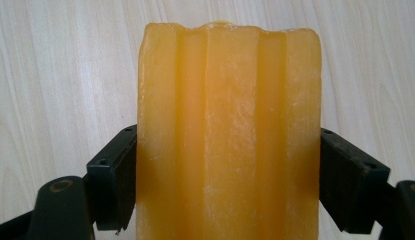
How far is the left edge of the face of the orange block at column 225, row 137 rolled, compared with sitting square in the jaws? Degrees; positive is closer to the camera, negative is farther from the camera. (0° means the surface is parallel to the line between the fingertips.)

-1

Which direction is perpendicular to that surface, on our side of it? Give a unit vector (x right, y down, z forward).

[0.01, 0.00, -1.00]

